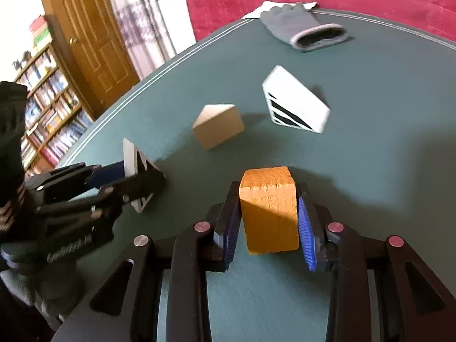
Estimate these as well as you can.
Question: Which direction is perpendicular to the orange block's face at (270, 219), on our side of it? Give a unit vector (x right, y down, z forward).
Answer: (-0.20, 0.23, -0.95)

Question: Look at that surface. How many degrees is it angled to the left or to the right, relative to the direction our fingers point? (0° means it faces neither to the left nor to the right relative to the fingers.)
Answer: 1 degree left

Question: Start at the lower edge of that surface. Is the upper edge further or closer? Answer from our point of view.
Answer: closer

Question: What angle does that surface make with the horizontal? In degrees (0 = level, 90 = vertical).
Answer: 45 degrees

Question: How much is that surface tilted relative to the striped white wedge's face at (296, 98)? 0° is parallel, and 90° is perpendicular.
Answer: 35 degrees

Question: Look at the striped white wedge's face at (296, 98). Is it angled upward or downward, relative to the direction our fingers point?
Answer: up

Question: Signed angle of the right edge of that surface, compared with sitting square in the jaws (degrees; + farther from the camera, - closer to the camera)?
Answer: 27

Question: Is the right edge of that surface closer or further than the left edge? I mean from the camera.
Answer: further

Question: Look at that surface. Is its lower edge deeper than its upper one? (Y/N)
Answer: N

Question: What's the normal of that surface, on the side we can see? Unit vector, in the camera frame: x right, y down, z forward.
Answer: (0.29, -0.11, -0.95)

